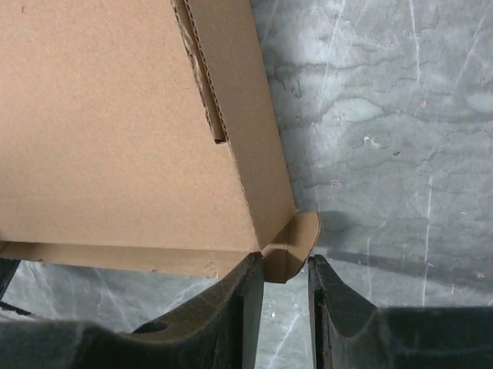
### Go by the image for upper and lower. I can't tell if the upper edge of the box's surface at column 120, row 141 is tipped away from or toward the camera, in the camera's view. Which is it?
toward

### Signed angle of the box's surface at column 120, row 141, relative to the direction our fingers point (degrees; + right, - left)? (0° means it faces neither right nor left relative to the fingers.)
-21

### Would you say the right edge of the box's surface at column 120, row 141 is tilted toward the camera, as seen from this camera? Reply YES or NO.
YES

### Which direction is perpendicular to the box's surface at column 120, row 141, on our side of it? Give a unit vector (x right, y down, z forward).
(-0.47, 0.43, -0.77)

